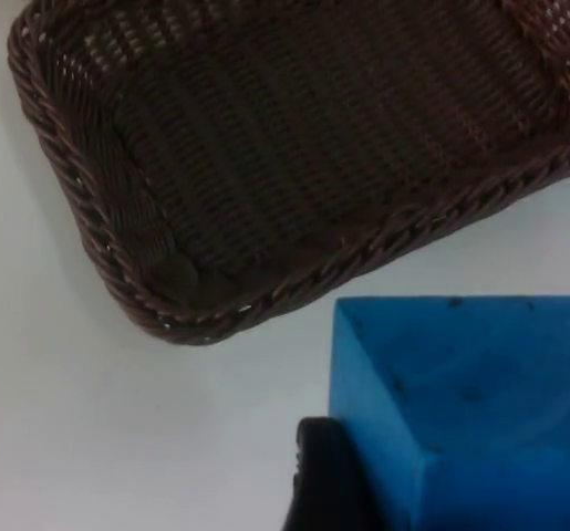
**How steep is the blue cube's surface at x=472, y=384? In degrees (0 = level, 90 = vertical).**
53 degrees.

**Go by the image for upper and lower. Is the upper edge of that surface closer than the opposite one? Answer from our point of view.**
No.

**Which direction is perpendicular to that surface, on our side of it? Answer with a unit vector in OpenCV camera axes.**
[-0.05, -0.93, -0.36]

